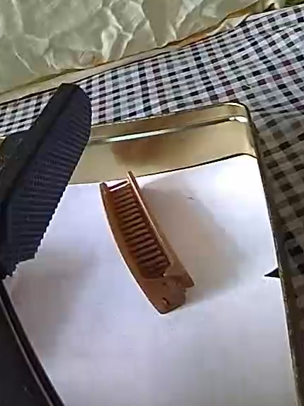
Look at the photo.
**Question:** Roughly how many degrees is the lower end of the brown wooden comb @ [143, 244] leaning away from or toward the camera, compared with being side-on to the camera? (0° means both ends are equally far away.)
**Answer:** 47° toward the camera

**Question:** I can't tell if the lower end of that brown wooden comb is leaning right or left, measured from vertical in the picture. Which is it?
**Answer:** right

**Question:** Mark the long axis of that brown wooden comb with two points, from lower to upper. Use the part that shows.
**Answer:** [178, 307] and [111, 179]

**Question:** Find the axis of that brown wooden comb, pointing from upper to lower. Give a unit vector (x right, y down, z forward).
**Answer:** [0.31, 0.57, -0.76]

